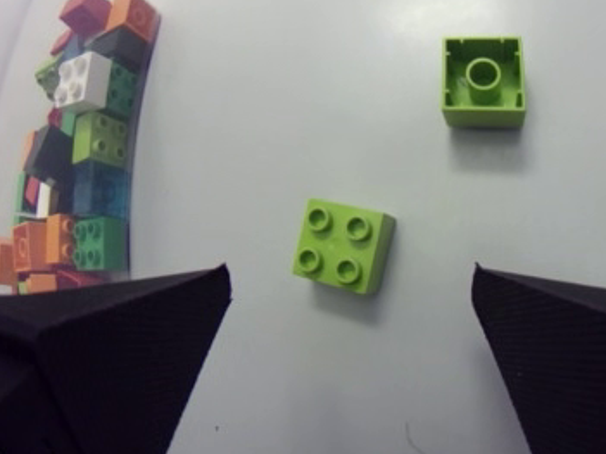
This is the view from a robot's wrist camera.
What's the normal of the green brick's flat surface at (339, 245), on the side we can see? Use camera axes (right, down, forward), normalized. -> x=-0.43, y=-0.09, z=-0.90
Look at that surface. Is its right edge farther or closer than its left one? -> closer
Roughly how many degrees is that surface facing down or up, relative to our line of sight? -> 2 degrees up
